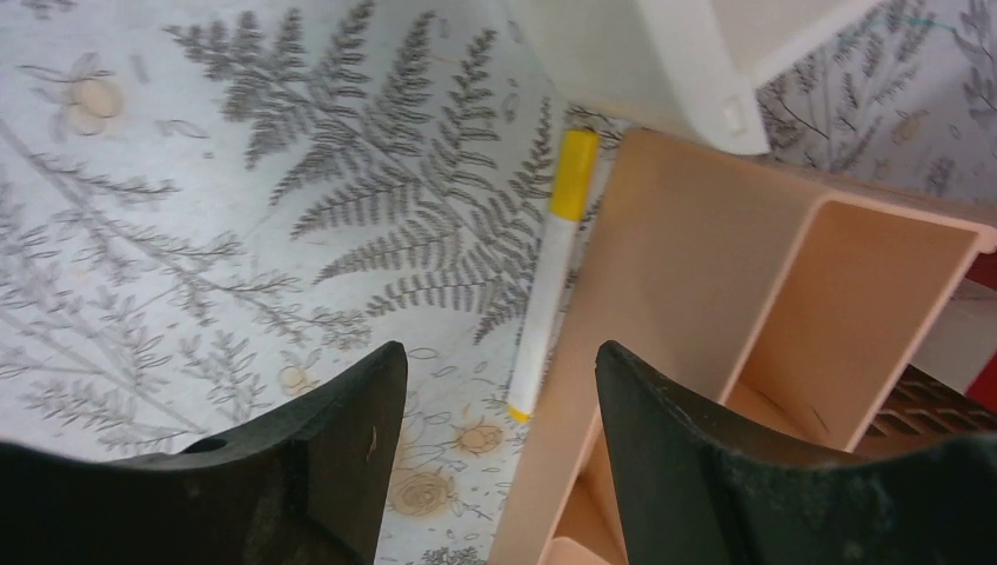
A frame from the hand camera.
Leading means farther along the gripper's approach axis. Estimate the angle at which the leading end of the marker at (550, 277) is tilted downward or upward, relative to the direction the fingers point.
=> Up by 64 degrees
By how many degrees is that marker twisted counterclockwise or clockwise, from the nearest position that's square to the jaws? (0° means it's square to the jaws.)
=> CW by 11 degrees
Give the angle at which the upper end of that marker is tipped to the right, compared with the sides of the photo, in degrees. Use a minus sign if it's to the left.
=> 12
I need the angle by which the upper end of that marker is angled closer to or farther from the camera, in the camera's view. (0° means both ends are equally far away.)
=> Closer by 23 degrees
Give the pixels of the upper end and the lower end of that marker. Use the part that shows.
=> (582, 130) and (518, 421)
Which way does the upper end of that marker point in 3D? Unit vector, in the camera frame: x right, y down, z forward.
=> (0.16, -0.91, -0.39)
